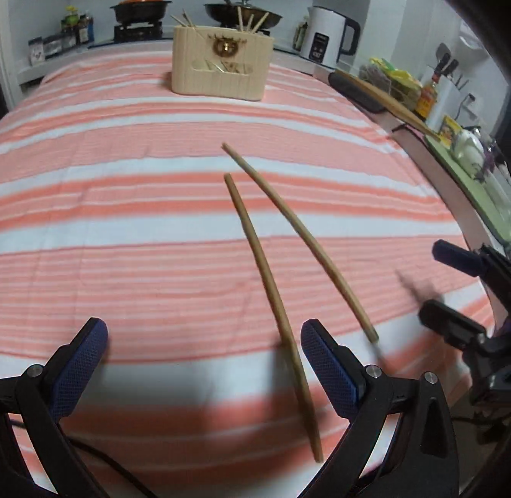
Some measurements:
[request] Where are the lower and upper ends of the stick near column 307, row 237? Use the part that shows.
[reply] column 376, row 342 and column 223, row 143
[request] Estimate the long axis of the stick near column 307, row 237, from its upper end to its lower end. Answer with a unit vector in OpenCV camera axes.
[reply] [0.52, 0.77, -0.37]
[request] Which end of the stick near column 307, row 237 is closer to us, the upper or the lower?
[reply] the lower end
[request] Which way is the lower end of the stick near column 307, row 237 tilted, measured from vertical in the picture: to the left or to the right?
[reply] to the right
